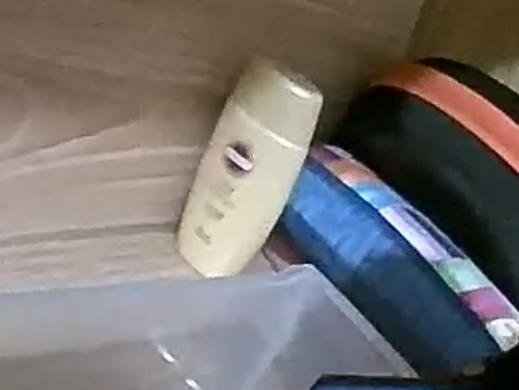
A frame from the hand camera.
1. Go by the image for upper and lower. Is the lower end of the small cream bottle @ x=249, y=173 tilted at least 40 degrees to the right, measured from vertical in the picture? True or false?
False
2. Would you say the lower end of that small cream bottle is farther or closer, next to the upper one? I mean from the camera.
Farther
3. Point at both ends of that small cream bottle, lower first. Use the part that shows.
x=204, y=275 and x=290, y=71
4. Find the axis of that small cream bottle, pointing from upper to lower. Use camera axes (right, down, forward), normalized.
(-0.40, 0.85, 0.34)
